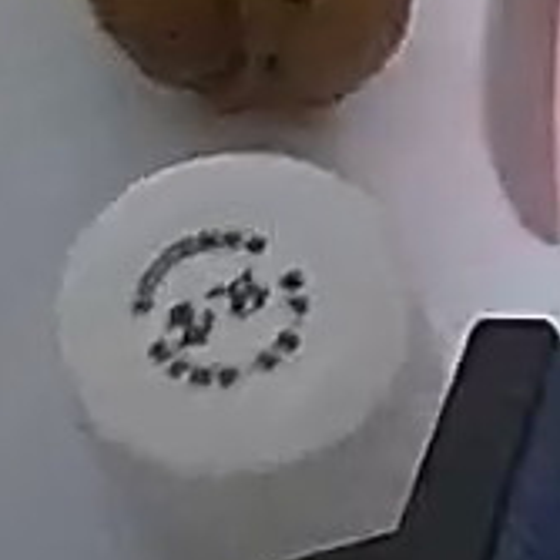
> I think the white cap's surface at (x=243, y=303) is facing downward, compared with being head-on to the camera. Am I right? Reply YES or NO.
NO
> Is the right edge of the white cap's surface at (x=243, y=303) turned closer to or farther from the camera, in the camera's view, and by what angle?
Closer to the camera by 6°
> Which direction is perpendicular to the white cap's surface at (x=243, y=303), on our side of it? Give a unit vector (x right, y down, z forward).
[-0.08, -0.47, -0.88]
